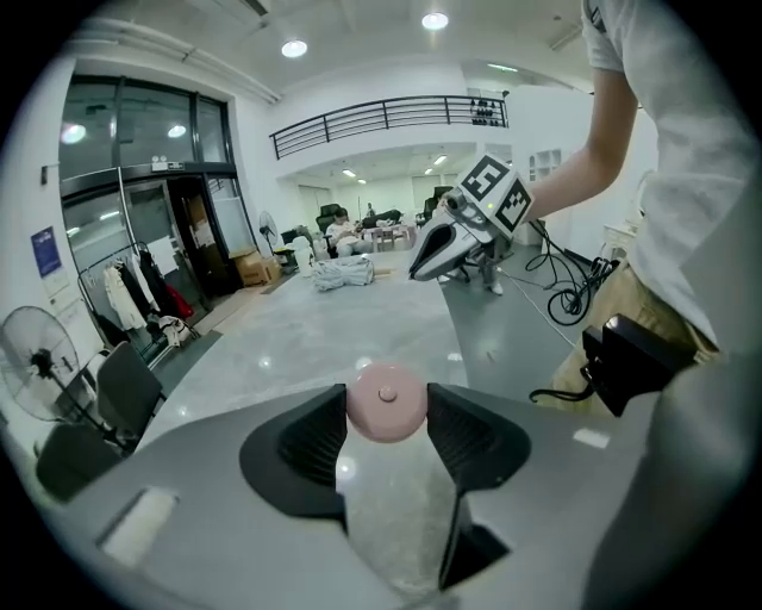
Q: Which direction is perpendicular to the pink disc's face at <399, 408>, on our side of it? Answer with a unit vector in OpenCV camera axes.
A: (0.02, -0.84, -0.54)
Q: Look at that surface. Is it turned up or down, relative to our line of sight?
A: Up.
